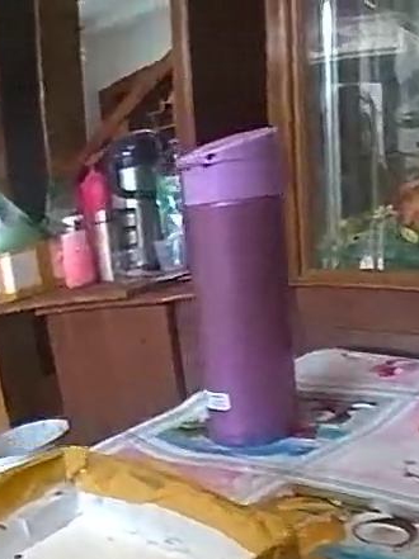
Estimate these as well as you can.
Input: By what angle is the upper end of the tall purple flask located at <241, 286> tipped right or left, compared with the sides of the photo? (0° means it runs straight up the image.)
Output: left by 5 degrees
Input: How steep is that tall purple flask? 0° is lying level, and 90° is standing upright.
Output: 89 degrees
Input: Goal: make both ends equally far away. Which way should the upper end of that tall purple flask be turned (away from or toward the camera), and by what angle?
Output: turn it away from the camera by 7 degrees
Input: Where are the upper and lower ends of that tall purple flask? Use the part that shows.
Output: <229, 132> and <256, 444>
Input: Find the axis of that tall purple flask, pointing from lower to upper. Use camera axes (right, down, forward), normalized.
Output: x=-0.12, y=-0.99, z=-0.10
